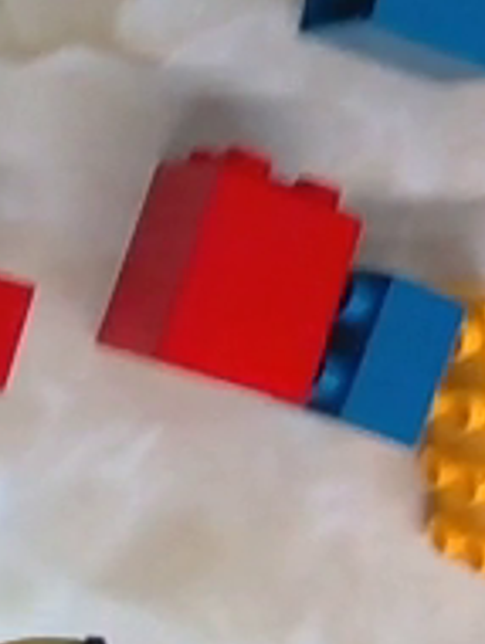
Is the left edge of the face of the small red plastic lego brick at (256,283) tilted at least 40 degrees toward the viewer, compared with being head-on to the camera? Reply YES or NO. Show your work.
Normal (right, down, forward): (0.41, 0.09, -0.91)
Result: NO
